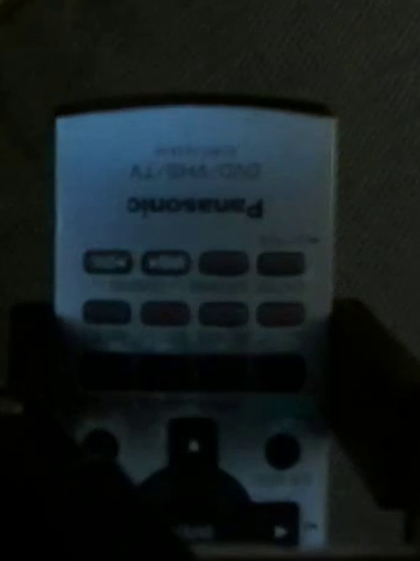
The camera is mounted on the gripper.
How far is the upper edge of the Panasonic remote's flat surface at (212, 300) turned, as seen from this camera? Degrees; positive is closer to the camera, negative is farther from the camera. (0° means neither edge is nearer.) 5
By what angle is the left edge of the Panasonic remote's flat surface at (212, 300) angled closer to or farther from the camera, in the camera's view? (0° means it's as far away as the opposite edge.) closer to the camera by 8°
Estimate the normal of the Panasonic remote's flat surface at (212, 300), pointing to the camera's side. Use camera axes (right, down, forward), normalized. x=0.14, y=0.06, z=-0.99
